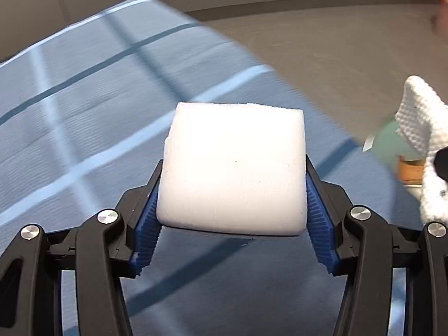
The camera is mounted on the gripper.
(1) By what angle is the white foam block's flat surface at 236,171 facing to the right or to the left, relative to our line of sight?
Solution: 4 degrees to the right
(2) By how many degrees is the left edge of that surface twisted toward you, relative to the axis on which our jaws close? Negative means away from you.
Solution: 2
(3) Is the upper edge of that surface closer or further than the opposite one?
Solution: further
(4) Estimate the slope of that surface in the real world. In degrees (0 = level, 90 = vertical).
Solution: 6 degrees
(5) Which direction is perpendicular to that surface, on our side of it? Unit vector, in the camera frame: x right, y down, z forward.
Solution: [0.02, -0.38, -0.93]
